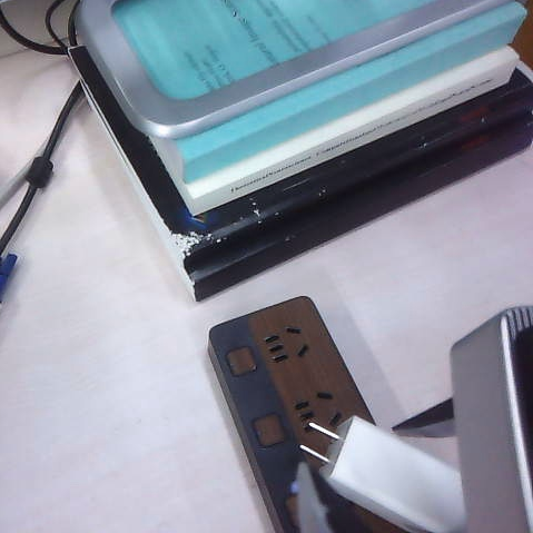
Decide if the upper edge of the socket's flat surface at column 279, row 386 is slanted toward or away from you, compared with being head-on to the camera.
away from me

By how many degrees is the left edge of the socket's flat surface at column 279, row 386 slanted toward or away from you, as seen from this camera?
7 degrees toward me

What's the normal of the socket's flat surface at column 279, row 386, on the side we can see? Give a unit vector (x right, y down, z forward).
(0.09, -0.45, -0.89)

